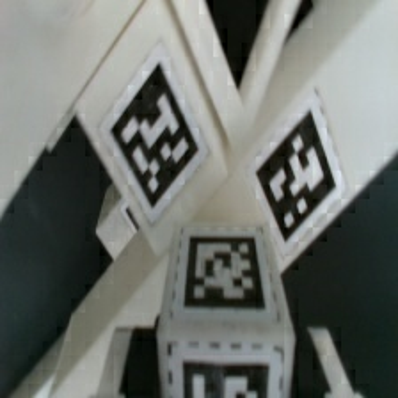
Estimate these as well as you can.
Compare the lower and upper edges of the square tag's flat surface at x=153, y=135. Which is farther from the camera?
Lower.
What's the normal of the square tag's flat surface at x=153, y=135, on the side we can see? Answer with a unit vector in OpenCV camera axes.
[0.03, 0.46, -0.89]
